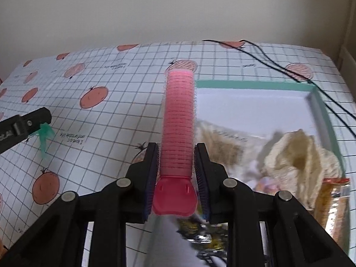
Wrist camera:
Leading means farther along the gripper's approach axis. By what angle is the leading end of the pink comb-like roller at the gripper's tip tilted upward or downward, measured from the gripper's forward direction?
Upward by 47°
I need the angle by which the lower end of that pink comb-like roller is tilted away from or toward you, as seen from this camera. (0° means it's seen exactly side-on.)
Toward me by 17°
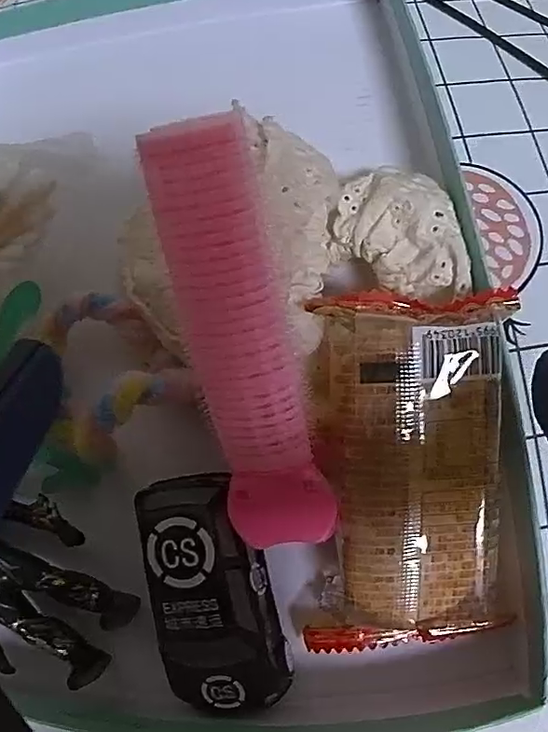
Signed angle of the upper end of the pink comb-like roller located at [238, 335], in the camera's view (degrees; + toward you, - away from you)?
30
